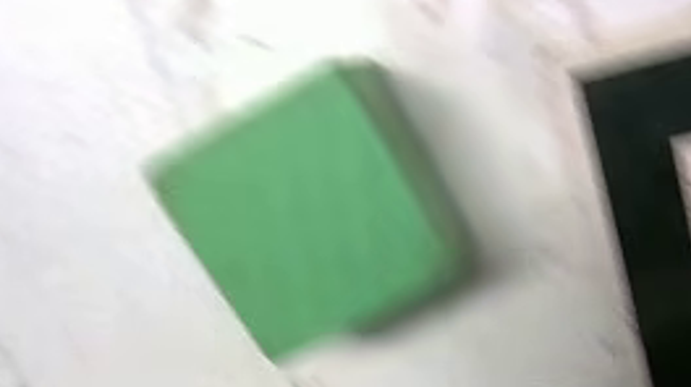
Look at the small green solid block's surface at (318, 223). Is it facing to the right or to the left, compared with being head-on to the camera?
to the left
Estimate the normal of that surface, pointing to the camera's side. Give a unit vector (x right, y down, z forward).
[-0.17, 0.10, -0.98]
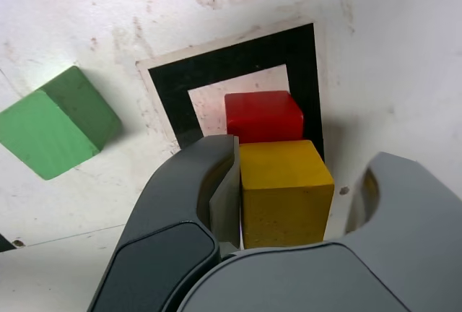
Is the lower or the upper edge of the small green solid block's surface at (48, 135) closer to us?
the upper edge
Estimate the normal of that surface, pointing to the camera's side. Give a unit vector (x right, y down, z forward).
[0.08, 0.50, -0.86]
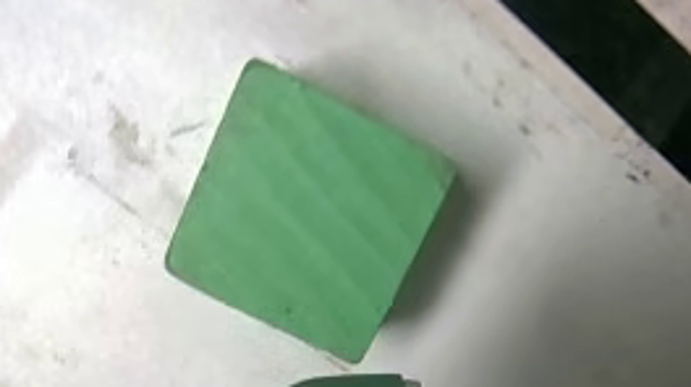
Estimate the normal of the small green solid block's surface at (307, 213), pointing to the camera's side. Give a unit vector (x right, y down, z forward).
[-0.06, 0.02, -1.00]
